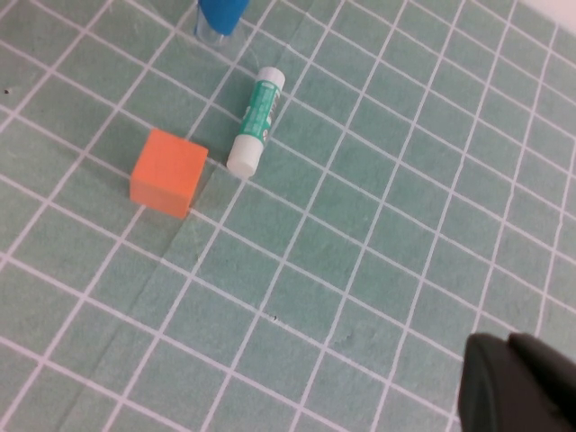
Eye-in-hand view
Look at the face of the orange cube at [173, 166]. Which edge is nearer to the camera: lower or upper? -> Lower
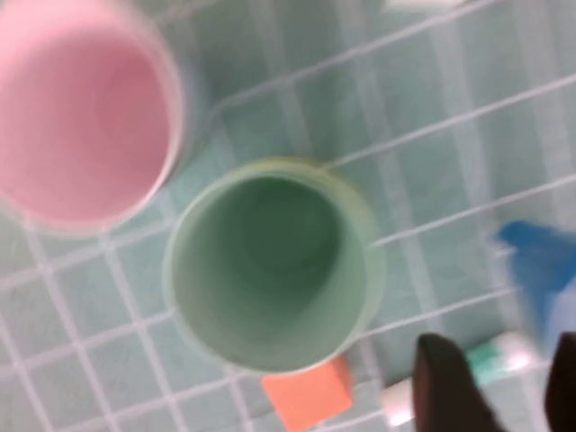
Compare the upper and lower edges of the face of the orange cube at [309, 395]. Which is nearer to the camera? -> Upper
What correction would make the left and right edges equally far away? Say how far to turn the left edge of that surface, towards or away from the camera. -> Turn it towards the camera by 1°
